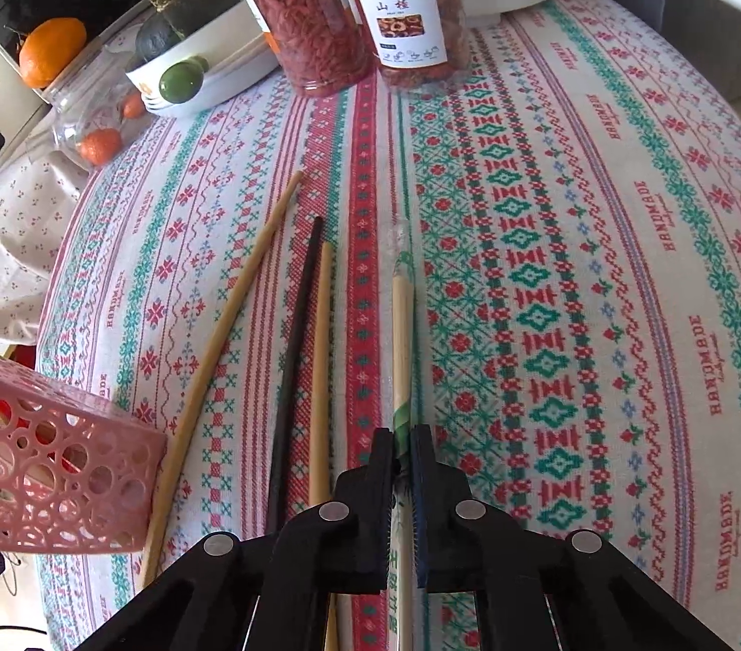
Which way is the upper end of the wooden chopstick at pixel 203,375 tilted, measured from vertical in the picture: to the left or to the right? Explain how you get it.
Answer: Ends: upper 303,172; lower 146,591
Result: Right
